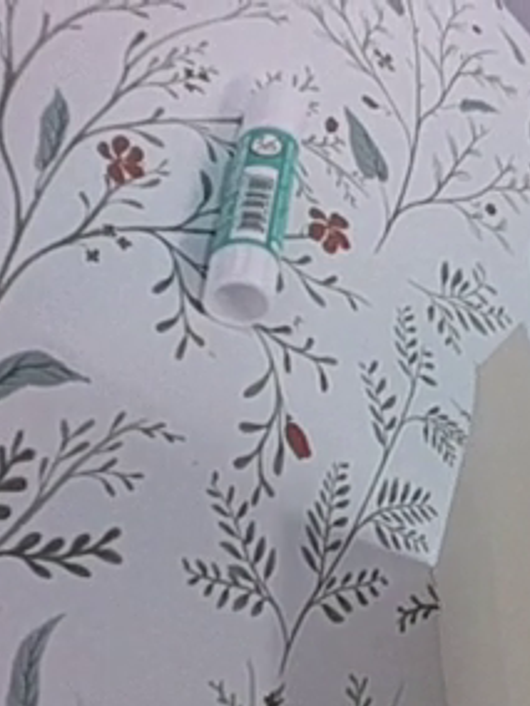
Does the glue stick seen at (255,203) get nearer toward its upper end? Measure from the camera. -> No.
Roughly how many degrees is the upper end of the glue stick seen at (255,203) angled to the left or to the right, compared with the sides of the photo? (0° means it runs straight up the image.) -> Right by 11°.
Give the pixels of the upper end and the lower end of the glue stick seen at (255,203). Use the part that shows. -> (282,83) and (235,324)
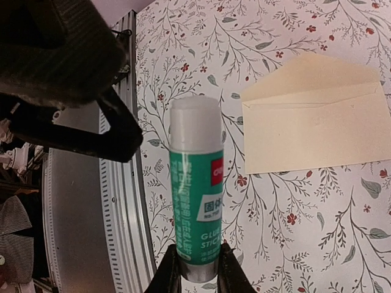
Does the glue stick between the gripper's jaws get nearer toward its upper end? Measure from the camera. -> Yes.
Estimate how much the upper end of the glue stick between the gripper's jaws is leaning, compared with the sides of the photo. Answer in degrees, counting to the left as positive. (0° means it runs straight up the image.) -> -1
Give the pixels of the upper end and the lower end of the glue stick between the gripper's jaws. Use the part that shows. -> (200,96) and (196,282)
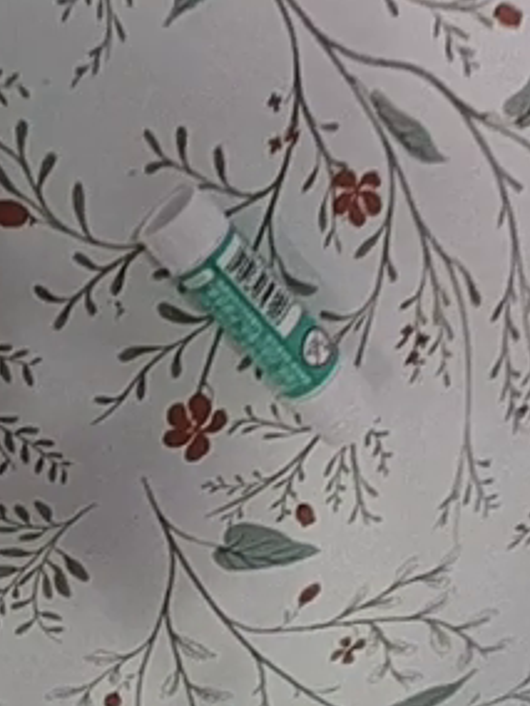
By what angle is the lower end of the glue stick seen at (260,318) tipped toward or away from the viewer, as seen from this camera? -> Away by 26°.
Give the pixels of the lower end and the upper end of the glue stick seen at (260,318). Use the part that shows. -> (359,434) and (159,206)
